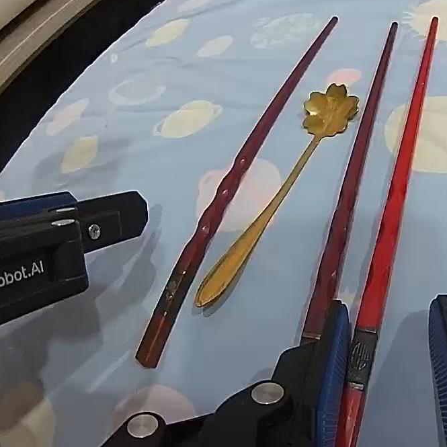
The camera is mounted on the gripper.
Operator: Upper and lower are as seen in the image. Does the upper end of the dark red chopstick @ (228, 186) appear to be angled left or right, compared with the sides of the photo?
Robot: Right.
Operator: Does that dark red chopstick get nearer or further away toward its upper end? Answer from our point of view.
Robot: Further away.
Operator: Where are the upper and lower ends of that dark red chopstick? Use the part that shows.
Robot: (336, 17) and (143, 366)
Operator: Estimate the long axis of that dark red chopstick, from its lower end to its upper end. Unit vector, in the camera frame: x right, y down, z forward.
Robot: x=0.42, y=-0.80, z=0.43
